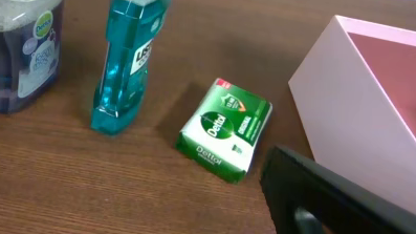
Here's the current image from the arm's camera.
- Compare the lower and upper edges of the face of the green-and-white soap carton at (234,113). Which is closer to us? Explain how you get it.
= Normal (right, down, forward): (0.29, -0.64, -0.72)
Result: the lower edge
